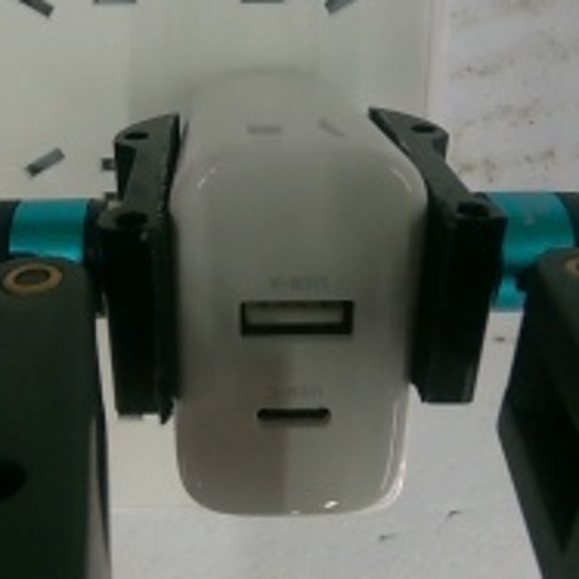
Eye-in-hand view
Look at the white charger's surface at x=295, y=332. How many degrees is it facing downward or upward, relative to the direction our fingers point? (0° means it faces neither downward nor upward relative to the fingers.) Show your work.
Normal (right, down, forward): x=0.10, y=0.42, z=-0.90
Fingers: x=-0.10, y=-0.42, z=0.90
Result: 0 degrees

